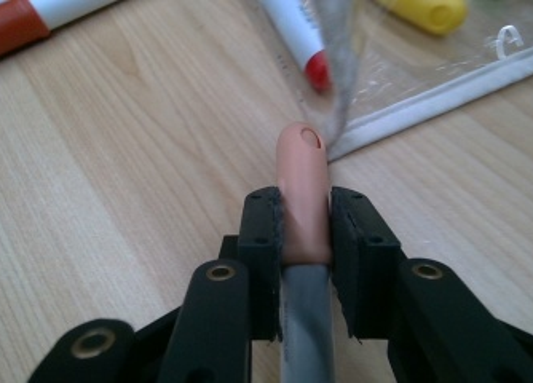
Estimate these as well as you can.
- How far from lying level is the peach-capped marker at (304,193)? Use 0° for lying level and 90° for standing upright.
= 5 deg.
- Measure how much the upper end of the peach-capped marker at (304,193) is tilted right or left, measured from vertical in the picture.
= Left by 6 deg.
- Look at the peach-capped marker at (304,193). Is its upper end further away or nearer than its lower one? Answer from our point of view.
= Further away.
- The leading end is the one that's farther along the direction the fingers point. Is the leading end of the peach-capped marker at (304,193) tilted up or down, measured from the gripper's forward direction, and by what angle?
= Up by 43 deg.
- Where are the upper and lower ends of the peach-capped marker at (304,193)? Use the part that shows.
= (296,123) and (311,265)
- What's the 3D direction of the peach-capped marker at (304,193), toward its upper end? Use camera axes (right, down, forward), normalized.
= x=-0.04, y=-0.87, z=0.49
